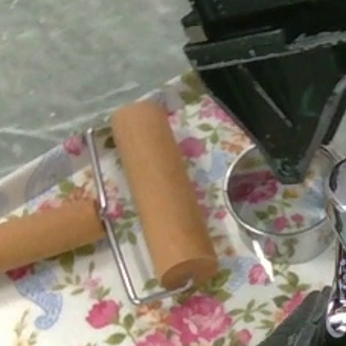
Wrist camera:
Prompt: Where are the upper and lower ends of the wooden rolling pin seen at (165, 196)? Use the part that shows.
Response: (133, 103) and (195, 285)

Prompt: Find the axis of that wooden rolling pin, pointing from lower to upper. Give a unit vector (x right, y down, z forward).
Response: [-0.24, -0.75, 0.62]

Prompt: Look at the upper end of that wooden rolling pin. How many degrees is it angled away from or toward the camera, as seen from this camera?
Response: 37 degrees away from the camera.

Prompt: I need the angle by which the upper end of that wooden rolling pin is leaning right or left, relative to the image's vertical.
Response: 19 degrees left.

